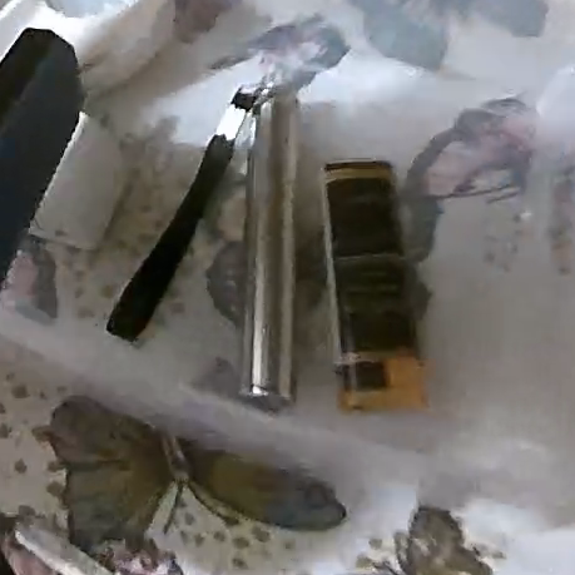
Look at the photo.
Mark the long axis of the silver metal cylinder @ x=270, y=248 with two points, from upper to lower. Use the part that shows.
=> x=277, y=87 and x=266, y=406
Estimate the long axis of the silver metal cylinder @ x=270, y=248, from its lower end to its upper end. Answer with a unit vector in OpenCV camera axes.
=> x=0.03, y=-0.96, z=0.29
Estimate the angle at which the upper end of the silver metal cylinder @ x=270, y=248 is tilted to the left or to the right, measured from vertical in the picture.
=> right by 2 degrees
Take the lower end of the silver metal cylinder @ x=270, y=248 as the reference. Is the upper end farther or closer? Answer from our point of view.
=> farther
